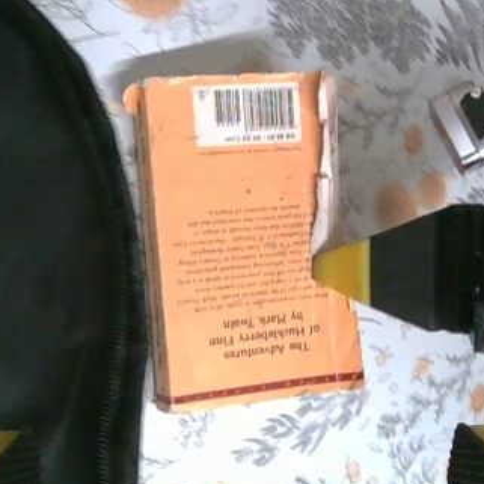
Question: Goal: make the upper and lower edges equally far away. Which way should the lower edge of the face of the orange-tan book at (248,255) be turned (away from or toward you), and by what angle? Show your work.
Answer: Normal (right, down, forward): [0.24, -0.01, -0.97]
Result: Turn it toward me by 1°

